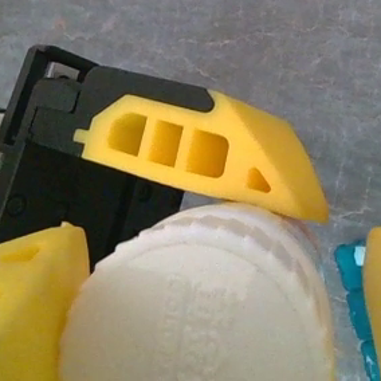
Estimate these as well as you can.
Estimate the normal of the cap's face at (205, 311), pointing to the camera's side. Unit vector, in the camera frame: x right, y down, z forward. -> [-0.11, -0.15, -0.98]
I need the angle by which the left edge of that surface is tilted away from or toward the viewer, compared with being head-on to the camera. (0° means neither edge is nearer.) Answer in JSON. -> {"direction": "away", "degrees": 5}
